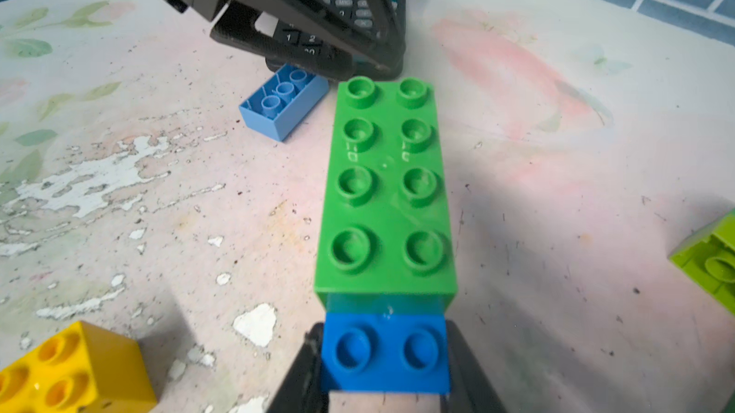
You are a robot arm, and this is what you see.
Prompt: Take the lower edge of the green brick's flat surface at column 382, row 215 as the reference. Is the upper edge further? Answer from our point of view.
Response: Yes.

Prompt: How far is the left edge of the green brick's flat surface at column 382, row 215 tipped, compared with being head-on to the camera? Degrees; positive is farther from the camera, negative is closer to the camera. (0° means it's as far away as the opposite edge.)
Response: 1

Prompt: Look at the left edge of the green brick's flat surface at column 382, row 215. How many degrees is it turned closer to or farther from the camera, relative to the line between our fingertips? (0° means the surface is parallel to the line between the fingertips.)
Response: Farther from the camera by 2 deg.

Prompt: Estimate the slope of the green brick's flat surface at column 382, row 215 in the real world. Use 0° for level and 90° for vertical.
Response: 6 deg.

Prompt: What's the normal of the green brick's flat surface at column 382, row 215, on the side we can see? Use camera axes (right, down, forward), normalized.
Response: x=-0.06, y=-0.43, z=-0.90

